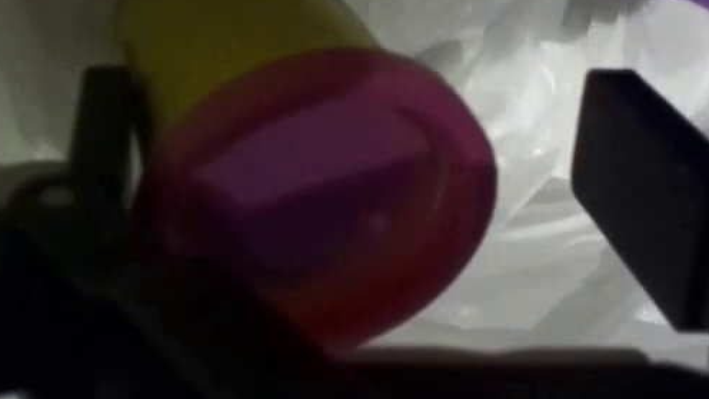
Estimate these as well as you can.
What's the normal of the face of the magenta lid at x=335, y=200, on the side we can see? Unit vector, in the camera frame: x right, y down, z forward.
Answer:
(0.34, 0.52, -0.78)
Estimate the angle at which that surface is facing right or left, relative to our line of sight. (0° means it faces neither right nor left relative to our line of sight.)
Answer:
Right by 22 degrees.
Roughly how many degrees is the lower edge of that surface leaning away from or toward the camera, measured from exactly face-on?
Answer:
Away by 33 degrees.
